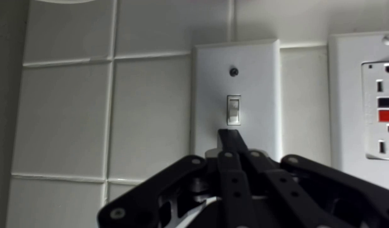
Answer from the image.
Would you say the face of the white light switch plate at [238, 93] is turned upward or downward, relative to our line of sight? Upward
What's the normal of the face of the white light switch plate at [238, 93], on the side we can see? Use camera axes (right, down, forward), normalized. x=-0.20, y=-0.14, z=-0.97
